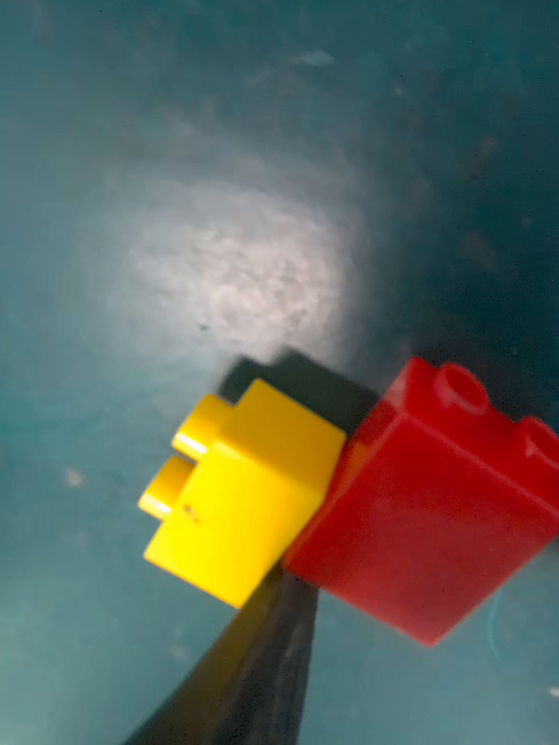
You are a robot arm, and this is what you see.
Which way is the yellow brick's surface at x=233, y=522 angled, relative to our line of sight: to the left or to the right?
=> Left.
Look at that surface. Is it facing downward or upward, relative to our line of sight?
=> Down.
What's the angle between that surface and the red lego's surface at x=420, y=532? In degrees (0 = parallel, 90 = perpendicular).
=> 5 degrees.
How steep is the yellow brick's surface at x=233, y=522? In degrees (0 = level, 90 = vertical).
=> 4 degrees.
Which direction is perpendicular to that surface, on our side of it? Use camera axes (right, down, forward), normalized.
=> (-0.28, 0.46, -0.84)
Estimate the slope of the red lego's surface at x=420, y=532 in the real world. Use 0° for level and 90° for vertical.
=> 1 degree.
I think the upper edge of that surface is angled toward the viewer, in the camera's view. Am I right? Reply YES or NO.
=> YES
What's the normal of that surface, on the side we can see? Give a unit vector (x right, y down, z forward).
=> (-0.32, 0.52, -0.79)
